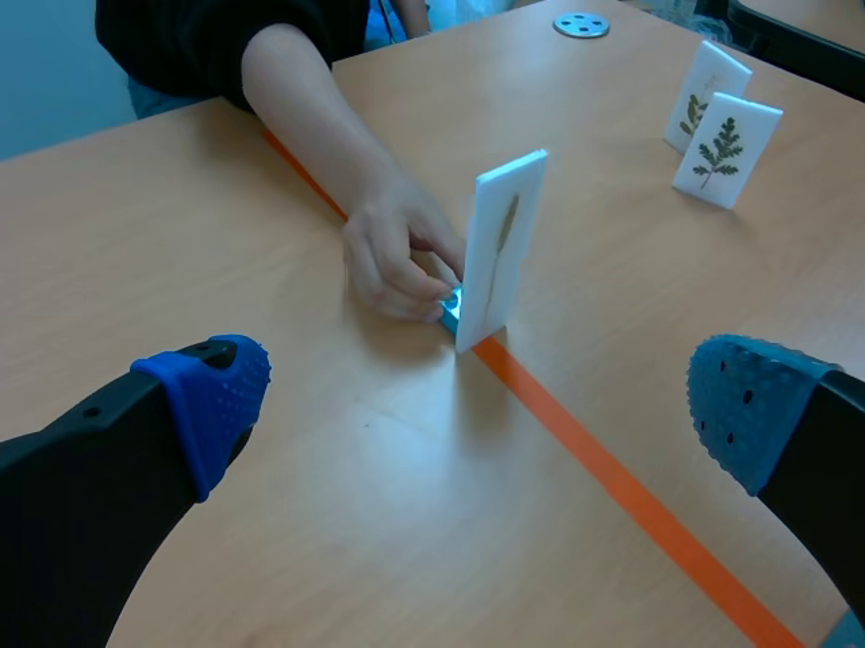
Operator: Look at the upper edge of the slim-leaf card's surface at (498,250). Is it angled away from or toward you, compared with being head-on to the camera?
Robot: Toward me
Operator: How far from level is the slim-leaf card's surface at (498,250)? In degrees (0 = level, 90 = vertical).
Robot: 86 degrees
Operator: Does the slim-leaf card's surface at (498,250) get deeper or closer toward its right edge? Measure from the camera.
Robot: Deeper
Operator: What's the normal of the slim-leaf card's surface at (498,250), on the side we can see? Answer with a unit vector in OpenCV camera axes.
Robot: (0.61, 0.59, -0.53)
